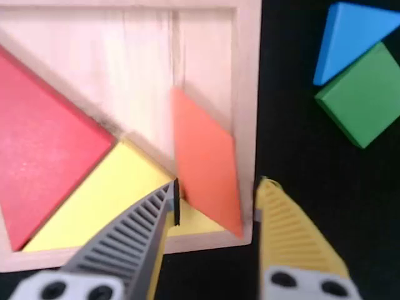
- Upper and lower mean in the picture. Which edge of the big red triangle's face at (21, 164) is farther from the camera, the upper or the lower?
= Lower
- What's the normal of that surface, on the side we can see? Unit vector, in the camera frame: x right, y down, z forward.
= [0.11, 0.28, -0.95]
